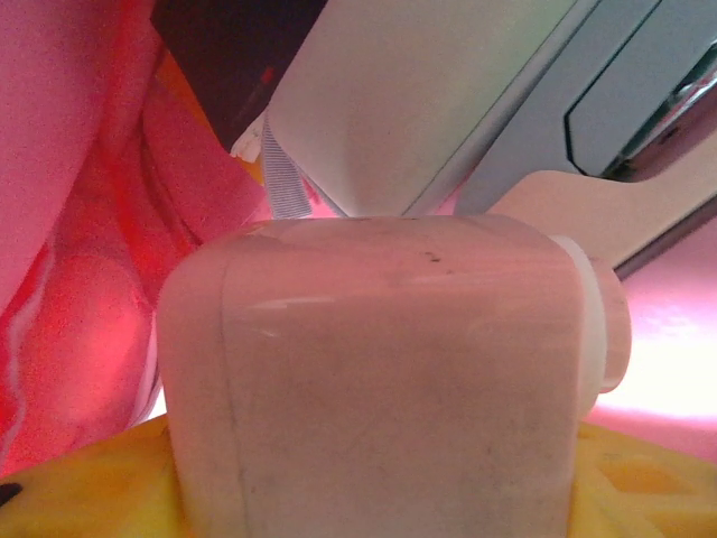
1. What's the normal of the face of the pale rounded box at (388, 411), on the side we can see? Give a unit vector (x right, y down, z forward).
[0.00, 0.20, -0.98]
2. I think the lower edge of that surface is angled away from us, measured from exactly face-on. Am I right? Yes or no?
Yes
